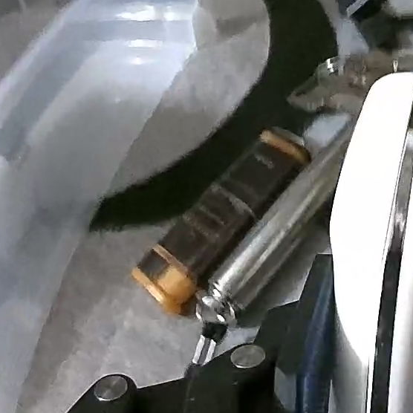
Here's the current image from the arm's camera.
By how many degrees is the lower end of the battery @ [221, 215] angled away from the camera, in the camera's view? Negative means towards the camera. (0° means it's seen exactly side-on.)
-16
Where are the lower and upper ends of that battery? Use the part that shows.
[151, 297] and [295, 136]
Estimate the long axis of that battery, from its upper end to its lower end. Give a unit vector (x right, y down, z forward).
[-0.66, 0.70, -0.25]
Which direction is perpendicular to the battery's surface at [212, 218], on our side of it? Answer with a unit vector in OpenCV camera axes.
[-0.32, -0.57, -0.76]
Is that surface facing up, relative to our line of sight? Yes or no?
yes
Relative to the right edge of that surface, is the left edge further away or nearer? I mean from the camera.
further away
